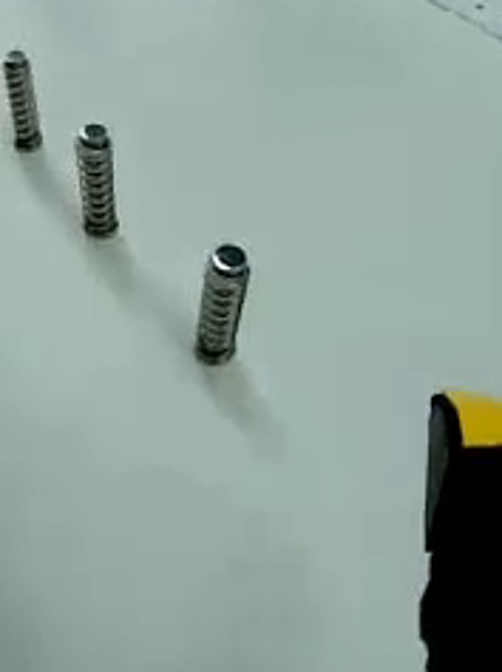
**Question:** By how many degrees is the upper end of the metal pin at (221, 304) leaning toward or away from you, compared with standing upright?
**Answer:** 1° away

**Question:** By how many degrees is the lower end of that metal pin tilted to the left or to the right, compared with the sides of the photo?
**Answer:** 9° left

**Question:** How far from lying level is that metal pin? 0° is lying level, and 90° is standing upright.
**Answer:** 89°

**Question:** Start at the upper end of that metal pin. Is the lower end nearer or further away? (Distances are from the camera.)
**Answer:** further away

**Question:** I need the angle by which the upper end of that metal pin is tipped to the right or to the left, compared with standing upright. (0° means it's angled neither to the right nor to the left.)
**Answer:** 0°

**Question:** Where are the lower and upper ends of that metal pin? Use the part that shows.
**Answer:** (212, 364) and (230, 244)

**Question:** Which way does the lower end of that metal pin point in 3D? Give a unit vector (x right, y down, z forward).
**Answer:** (-0.12, 0.56, 0.82)

